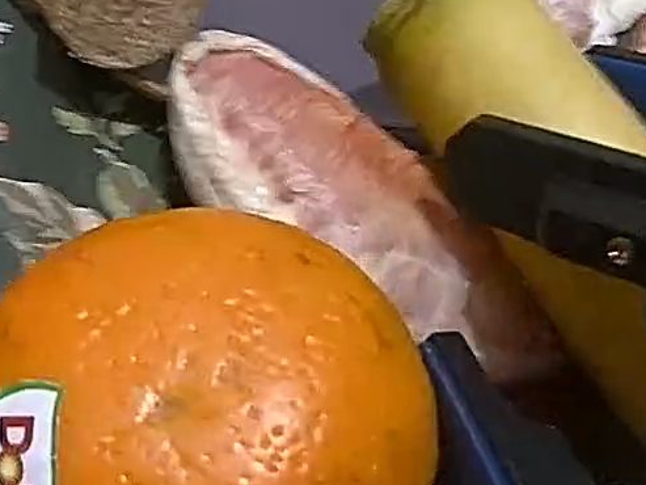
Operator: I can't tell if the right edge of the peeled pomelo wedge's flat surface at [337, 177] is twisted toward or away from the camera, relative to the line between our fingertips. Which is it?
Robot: away from the camera
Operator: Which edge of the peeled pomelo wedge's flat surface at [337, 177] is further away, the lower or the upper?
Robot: the upper edge
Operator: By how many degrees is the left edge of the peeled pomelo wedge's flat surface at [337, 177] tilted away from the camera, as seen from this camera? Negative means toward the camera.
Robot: -22
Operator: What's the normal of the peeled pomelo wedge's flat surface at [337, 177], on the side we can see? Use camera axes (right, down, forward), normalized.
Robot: x=0.31, y=-0.42, z=-0.85
